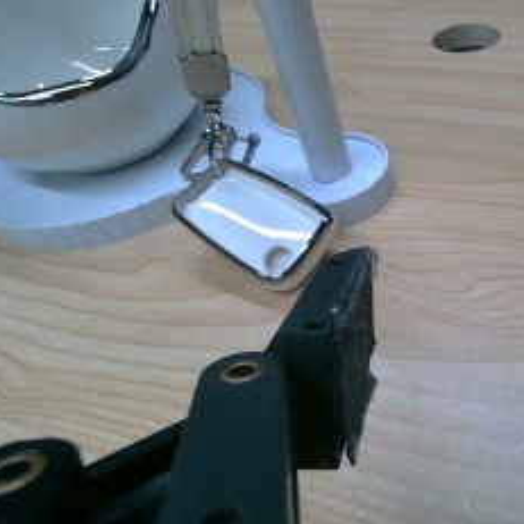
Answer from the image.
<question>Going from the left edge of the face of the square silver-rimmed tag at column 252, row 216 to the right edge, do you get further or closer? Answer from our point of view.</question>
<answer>closer</answer>
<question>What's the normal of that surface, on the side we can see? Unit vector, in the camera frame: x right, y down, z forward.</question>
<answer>x=-0.44, y=-0.32, z=-0.84</answer>
